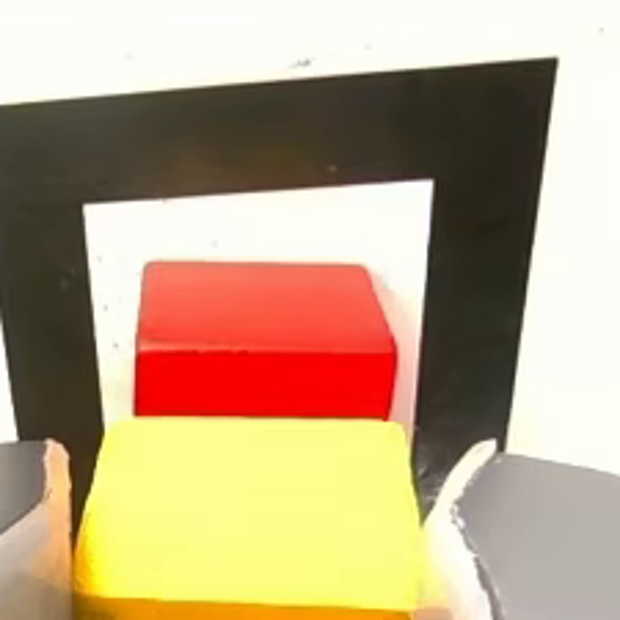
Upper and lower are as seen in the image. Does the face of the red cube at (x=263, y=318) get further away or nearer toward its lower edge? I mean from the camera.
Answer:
nearer
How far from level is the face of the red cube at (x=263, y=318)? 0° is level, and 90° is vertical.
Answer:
88 degrees
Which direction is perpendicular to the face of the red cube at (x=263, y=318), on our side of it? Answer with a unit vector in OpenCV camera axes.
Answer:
[0.07, -0.94, -0.33]
